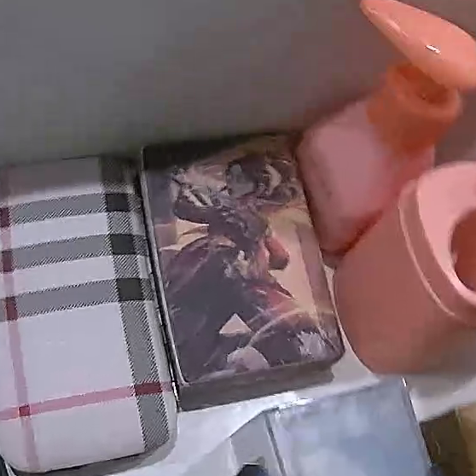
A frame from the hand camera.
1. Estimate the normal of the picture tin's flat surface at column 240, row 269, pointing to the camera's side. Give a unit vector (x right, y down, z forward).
[0.20, -0.41, -0.89]
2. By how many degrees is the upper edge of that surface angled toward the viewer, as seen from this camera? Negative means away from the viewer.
-22
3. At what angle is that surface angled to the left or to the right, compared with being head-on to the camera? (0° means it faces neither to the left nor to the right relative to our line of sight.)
12° right
